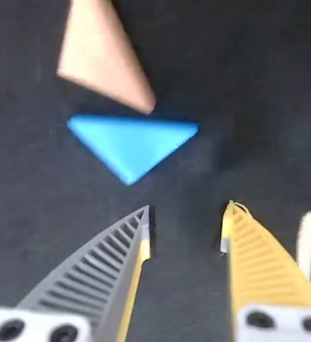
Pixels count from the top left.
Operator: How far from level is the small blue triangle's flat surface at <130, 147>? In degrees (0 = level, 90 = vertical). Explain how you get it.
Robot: Normal (right, down, forward): x=-0.01, y=0.38, z=-0.93
Up: x=0.00, y=0.44, z=-0.90
Result: 4 deg
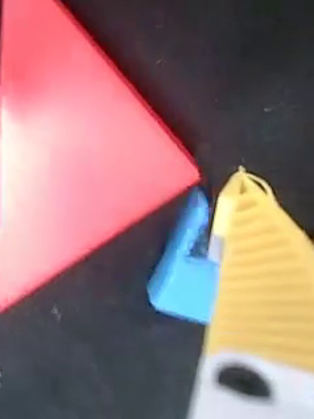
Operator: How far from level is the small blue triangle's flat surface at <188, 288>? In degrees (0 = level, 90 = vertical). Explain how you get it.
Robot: Normal (right, down, forward): x=0.04, y=0.49, z=-0.87
Up: x=0.13, y=0.54, z=-0.83
Result: 6 deg
